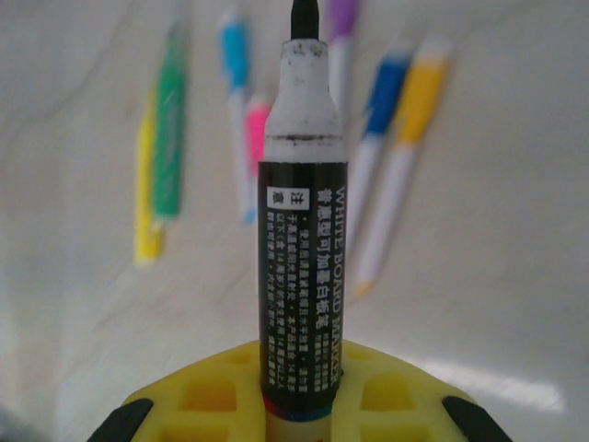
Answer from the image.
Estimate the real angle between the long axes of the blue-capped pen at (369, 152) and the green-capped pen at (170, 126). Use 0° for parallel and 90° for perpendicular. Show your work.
Ends: upper (399, 40); lower (343, 251)
Axis, lower to upper (right, down, forward): x=0.19, y=-0.92, z=-0.34
Other ends: upper (176, 20); lower (165, 221)
Other axis, lower to upper: x=0.11, y=-0.98, z=-0.17
Result: 11°

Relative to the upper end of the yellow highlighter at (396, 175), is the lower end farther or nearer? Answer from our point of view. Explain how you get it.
Ends: lower (360, 295); upper (437, 37)
Axis, upper to lower (right, down, forward): x=-0.20, y=0.93, z=0.31
Result: farther

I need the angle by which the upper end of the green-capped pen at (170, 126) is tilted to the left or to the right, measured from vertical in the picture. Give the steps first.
Ends: upper (176, 20); lower (165, 221)
Result: 3° to the right

